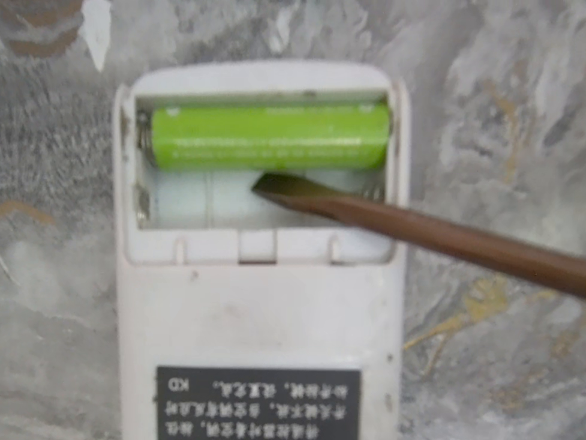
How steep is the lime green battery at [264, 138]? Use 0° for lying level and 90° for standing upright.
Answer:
2°
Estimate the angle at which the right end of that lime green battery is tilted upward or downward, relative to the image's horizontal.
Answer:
1° up
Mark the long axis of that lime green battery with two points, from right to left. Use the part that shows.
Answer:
[389, 135] and [141, 141]
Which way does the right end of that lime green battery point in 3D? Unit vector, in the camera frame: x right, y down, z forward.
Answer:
(1.00, 0.01, -0.02)
